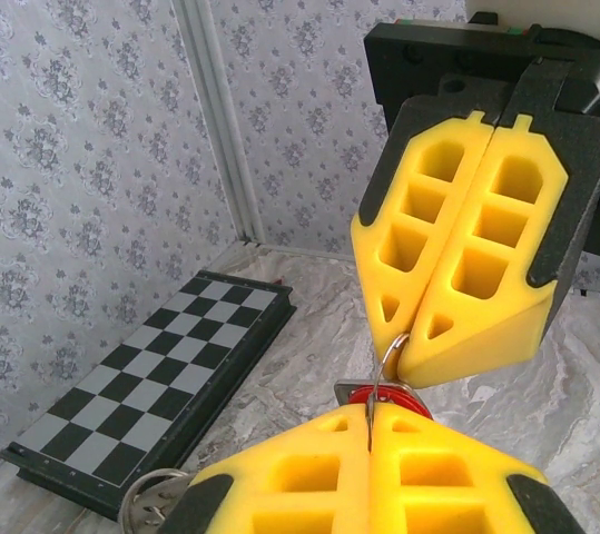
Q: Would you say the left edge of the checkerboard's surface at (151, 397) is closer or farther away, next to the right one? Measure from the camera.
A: farther away
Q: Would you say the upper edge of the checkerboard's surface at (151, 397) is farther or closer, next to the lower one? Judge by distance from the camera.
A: farther
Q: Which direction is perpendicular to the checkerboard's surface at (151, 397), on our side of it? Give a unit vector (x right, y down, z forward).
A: (-0.15, -0.81, -0.57)
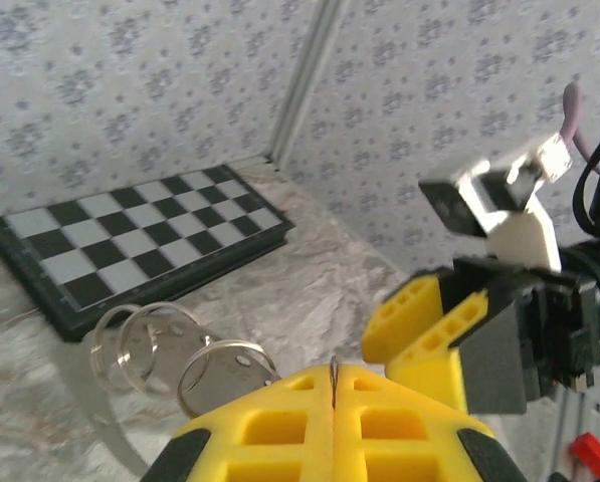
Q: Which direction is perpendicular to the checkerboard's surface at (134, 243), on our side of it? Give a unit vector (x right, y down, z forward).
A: (0.35, -0.70, -0.62)
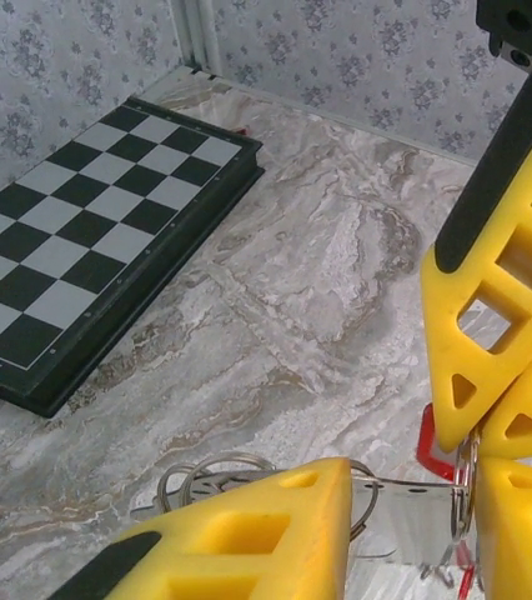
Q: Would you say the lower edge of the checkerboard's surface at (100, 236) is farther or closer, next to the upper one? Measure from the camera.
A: closer
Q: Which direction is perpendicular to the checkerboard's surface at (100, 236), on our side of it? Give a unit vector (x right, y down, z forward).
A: (-0.07, -0.59, -0.81)
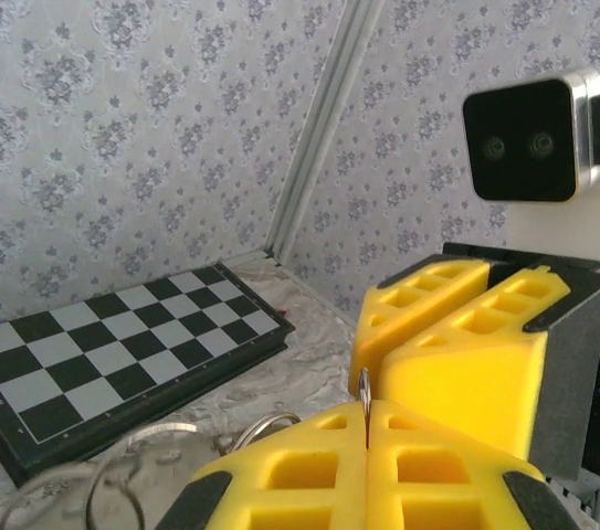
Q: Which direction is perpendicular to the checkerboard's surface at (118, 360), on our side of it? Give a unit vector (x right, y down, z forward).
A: (0.32, -0.79, -0.52)
